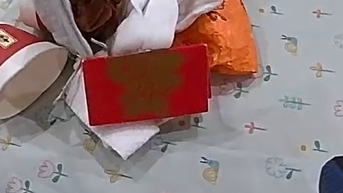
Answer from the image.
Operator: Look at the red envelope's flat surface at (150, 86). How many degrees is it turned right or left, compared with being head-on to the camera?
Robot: 2 deg right
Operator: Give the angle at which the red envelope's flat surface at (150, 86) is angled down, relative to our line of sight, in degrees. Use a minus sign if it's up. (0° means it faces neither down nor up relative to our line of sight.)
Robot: 21
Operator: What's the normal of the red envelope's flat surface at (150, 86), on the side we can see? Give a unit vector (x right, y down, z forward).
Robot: x=0.09, y=0.38, z=-0.92
